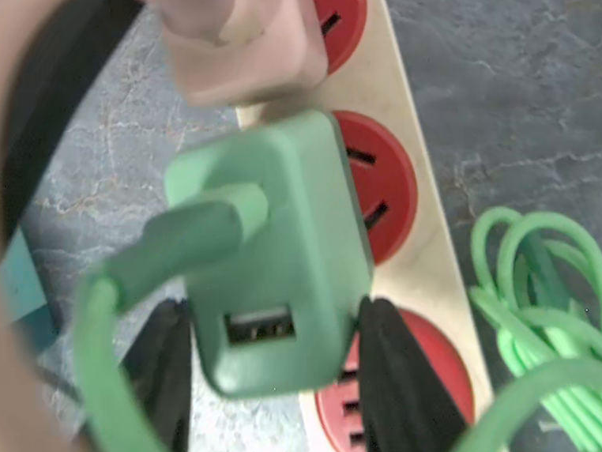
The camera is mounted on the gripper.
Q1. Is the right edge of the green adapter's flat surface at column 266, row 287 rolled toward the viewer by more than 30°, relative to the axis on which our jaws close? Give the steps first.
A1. Normal (right, down, forward): (-0.19, 0.24, -0.95)
Line between the fingertips: (1.00, 0.00, 0.05)
Result: no

